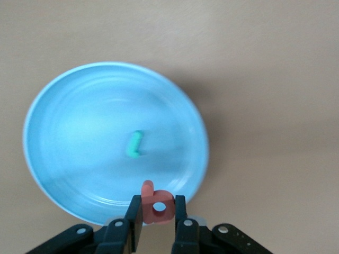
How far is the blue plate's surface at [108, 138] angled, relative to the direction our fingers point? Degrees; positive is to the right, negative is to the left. 2
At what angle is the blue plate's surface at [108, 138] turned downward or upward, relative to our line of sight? 20° down
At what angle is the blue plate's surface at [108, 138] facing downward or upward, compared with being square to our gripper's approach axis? 12° down
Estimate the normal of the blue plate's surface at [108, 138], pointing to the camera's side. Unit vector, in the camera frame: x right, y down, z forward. [0.02, 0.27, -0.96]
